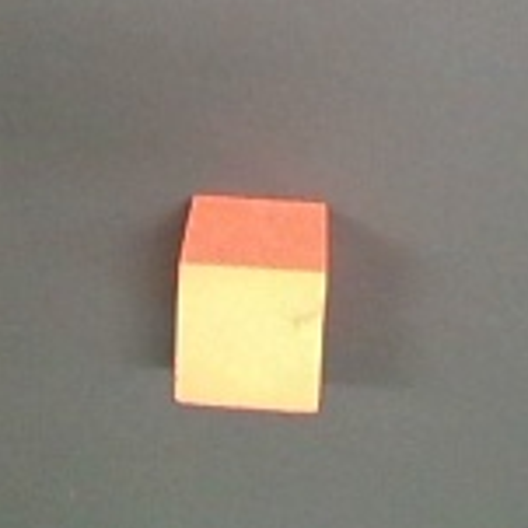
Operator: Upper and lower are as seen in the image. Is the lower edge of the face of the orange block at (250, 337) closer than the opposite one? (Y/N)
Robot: N
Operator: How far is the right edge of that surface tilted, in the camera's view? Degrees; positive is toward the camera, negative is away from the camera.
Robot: 4
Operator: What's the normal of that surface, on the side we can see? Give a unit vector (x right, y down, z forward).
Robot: (-0.05, 0.46, -0.89)
